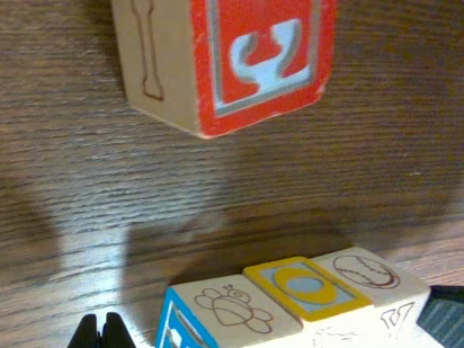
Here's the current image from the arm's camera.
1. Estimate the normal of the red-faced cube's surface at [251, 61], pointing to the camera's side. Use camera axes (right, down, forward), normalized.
[0.61, 0.35, -0.71]
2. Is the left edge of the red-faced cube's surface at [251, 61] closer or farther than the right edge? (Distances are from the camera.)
closer
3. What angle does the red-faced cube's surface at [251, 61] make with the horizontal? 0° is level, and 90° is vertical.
1°
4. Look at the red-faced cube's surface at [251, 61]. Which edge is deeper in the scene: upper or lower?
the lower edge
